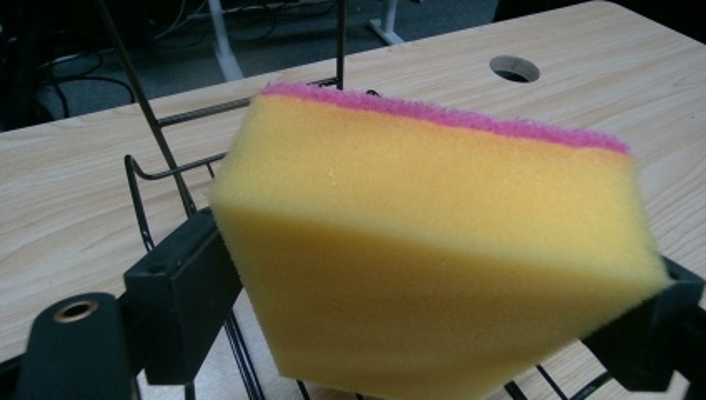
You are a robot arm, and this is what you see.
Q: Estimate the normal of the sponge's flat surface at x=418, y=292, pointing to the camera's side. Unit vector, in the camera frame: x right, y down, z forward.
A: x=-0.16, y=0.76, z=-0.63
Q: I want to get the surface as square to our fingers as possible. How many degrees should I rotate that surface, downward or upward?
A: turn it 33 deg up
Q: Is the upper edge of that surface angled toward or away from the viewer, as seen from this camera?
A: toward
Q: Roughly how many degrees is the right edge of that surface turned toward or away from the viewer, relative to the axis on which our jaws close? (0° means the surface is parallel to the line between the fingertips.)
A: 9 deg toward
